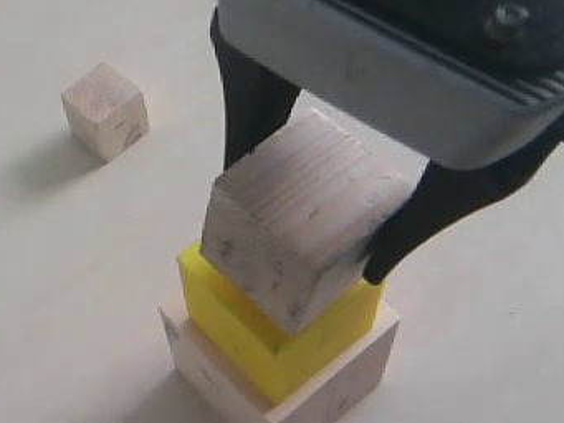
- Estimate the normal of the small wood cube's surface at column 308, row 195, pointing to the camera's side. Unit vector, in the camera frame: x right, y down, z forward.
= (0.09, -0.56, -0.82)
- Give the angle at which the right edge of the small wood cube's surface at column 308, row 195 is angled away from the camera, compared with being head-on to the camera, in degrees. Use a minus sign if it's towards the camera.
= 8
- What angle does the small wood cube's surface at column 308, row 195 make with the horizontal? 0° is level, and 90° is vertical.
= 5 deg
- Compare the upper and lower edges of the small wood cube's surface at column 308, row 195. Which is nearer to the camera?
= lower
